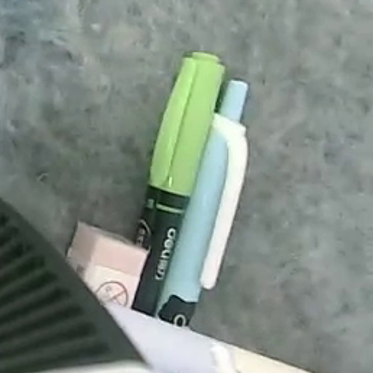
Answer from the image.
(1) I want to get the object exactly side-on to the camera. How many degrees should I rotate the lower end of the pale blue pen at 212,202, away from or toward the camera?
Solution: 0 degrees.
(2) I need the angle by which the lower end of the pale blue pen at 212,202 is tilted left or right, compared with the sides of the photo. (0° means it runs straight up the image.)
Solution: 15 degrees left.
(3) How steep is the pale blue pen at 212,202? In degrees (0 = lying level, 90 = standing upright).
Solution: 4 degrees.
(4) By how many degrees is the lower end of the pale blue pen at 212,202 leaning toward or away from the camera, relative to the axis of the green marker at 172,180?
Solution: 5 degrees toward.
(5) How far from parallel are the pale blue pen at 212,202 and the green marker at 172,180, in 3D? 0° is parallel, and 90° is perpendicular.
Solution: 5 degrees.
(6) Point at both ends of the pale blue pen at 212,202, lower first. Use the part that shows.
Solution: 180,326 and 244,81
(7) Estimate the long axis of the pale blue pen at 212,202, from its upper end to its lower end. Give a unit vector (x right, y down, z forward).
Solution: x=-0.27, y=0.96, z=-0.01
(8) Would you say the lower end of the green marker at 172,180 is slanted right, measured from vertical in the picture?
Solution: No.
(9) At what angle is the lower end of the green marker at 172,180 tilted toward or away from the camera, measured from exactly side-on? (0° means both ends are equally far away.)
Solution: 4 degrees away.
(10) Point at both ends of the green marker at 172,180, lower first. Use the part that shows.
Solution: 142,312 and 201,52
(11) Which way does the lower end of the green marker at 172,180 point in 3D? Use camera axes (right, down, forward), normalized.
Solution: x=-0.23, y=0.97, z=0.08
